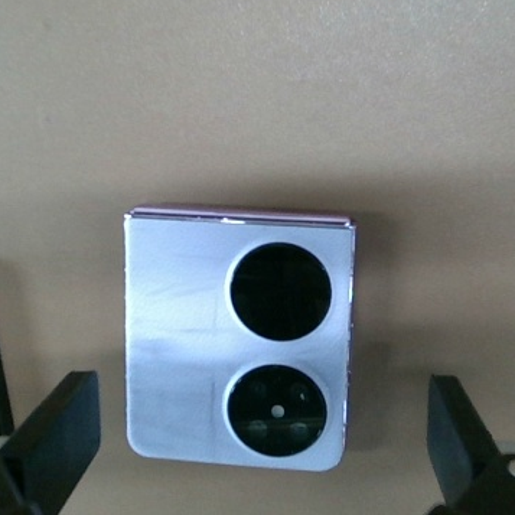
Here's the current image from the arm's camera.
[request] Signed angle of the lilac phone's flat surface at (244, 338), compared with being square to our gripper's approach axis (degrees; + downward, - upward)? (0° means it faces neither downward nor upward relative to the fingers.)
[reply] 2
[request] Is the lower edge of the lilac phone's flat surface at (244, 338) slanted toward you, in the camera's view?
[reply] no
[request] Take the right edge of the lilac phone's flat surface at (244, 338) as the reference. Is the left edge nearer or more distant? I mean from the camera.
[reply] more distant
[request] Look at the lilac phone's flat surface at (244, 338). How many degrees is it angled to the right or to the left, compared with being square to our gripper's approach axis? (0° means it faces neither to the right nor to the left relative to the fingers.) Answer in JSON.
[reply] {"direction": "left", "degrees": 5}
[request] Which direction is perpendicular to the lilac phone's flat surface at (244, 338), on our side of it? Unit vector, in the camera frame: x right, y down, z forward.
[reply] [-0.16, 0.27, -0.95]
